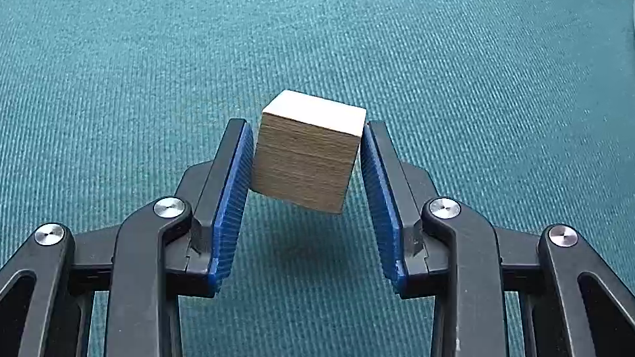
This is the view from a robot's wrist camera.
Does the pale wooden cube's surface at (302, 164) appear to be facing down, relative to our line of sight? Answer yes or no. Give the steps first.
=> Normal (right, down, forward): x=-0.17, y=0.45, z=-0.88
Result: Yes
